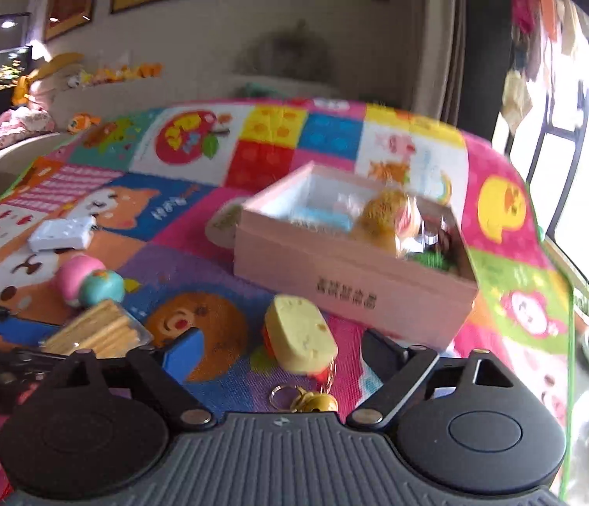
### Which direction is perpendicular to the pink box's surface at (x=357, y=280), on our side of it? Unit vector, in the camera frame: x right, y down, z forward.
(-0.34, 0.41, -0.85)

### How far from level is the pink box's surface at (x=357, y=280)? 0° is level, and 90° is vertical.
87°.

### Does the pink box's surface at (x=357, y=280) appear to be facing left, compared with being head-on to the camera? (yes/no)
Yes.

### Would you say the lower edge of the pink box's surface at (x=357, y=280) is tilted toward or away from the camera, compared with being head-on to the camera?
Away from the camera.

